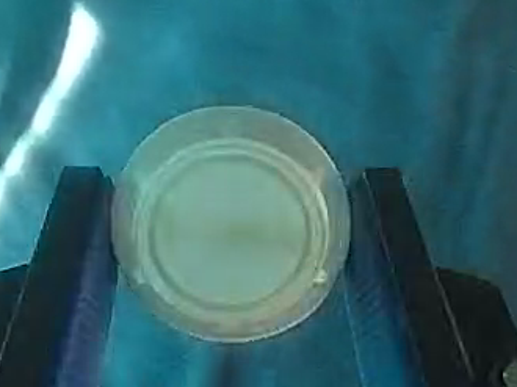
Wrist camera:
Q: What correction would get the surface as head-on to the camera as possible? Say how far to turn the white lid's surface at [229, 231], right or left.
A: turn it right by 10 degrees
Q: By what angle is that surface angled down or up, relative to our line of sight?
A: 0 degrees
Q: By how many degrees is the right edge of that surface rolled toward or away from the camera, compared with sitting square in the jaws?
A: toward the camera by 11 degrees
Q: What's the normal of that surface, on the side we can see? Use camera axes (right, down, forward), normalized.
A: (-0.15, -0.04, -0.99)
